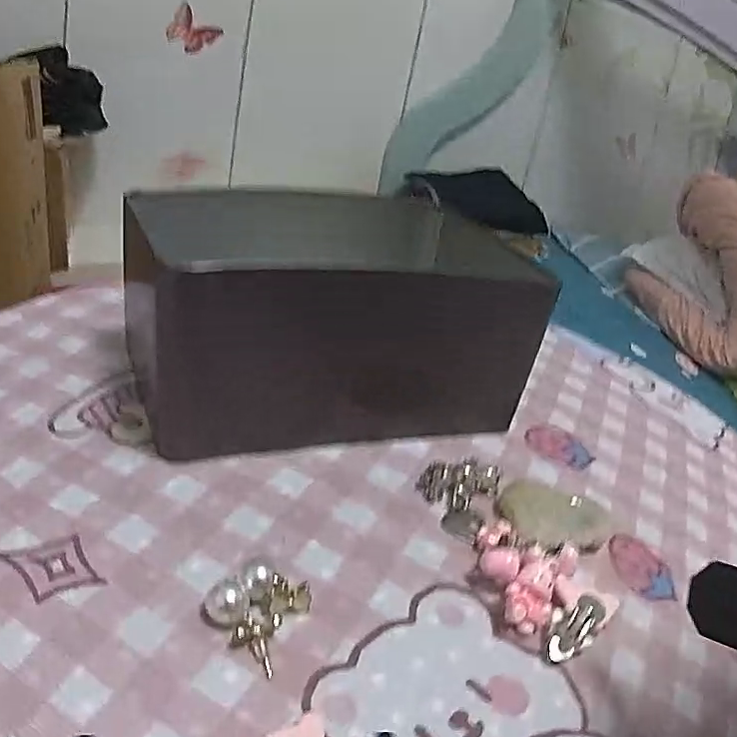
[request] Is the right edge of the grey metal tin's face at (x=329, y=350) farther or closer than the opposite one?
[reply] Farther.
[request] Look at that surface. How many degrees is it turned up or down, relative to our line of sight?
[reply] 31° down.
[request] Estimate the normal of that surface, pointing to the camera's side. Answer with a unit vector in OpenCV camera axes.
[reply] [0.41, 0.51, -0.75]
